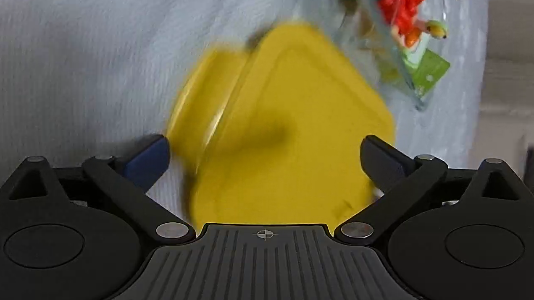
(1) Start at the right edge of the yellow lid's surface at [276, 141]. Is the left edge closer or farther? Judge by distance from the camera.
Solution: Closer.
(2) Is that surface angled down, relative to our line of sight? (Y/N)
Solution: Y
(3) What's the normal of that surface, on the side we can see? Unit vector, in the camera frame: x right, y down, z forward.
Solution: [0.66, 0.27, -0.70]
